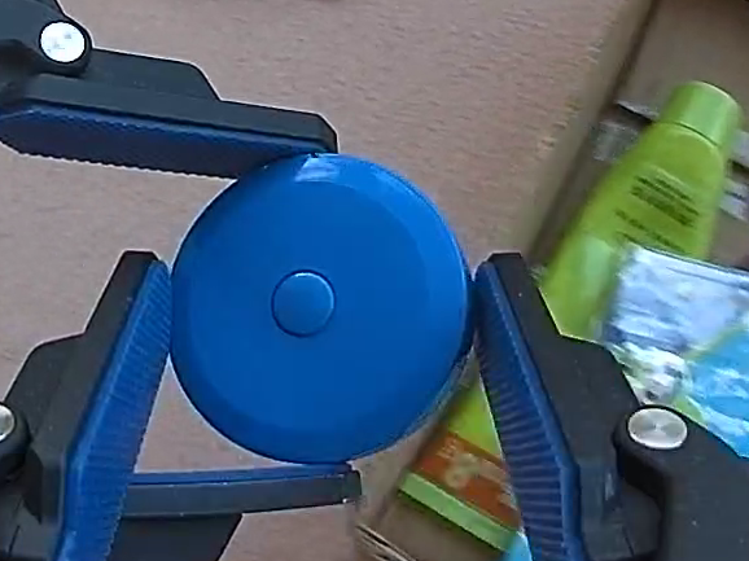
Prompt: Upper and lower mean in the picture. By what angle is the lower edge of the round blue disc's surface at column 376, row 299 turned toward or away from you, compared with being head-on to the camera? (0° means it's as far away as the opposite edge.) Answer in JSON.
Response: {"direction": "toward", "degrees": 5}

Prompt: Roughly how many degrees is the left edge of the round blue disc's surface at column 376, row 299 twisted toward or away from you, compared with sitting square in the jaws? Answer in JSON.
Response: {"direction": "away", "degrees": 15}

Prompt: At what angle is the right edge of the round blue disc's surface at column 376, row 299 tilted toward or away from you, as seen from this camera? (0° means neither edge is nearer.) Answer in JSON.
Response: {"direction": "toward", "degrees": 10}

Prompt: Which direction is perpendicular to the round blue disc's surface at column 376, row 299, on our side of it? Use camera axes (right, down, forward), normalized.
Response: [-0.18, -0.10, -0.98]

